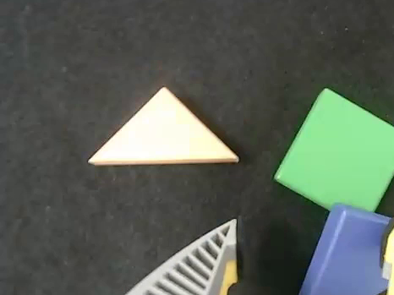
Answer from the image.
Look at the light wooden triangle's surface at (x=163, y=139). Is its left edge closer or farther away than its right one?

farther away

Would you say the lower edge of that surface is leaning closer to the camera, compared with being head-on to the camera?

yes

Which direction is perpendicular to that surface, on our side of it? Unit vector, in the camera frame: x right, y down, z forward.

[-0.15, -0.14, -0.98]

